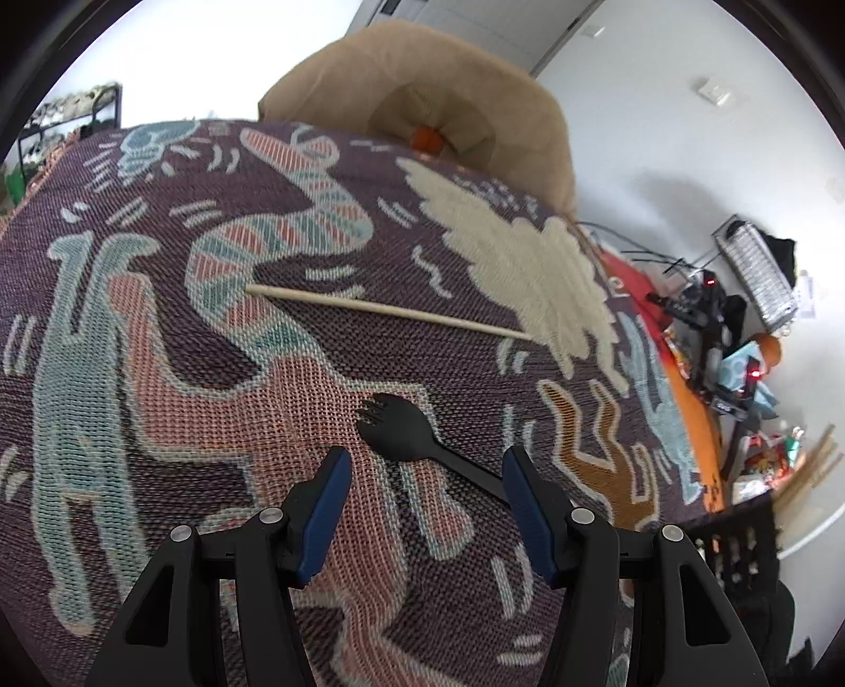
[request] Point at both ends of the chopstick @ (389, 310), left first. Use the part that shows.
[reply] (245, 289) and (532, 339)
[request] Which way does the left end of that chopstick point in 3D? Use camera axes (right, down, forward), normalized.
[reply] [-0.88, -0.13, -0.45]
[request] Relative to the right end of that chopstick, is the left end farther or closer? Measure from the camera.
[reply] closer
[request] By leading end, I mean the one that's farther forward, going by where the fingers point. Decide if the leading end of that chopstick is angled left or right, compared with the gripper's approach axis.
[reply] right
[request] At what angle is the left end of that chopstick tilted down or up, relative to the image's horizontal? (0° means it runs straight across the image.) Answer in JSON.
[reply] {"direction": "up", "degrees": 10}
